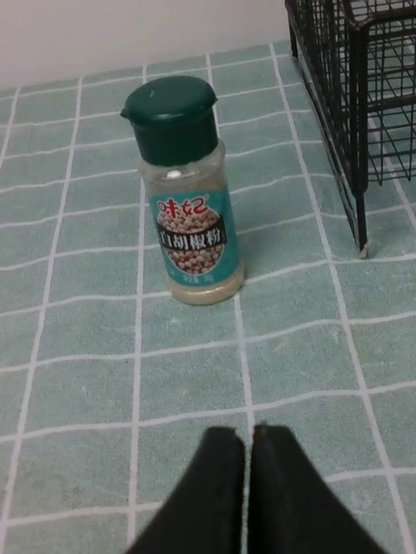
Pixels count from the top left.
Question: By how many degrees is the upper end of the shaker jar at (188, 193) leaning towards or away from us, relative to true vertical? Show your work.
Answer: Ends: upper (168, 76); lower (208, 304)
Axis, lower to upper (right, down, forward): x=-0.13, y=-0.76, z=-0.64
Up: x=-0.14, y=-0.76, z=-0.64
Result: 0°

